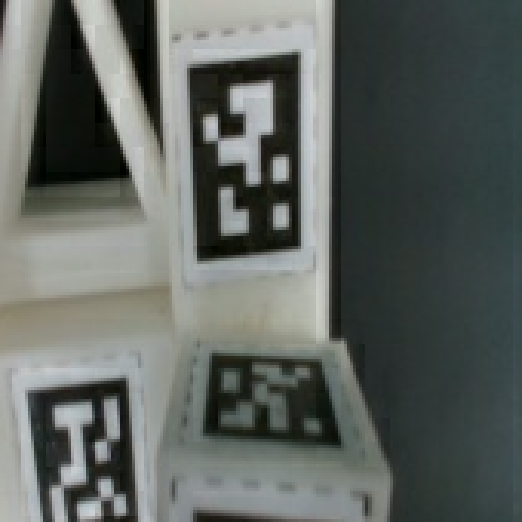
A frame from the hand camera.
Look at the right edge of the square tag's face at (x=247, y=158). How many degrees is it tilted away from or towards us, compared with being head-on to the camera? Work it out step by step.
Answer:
Normal (right, down, forward): [0.11, 0.23, -0.97]
Result: away from us by 5 degrees
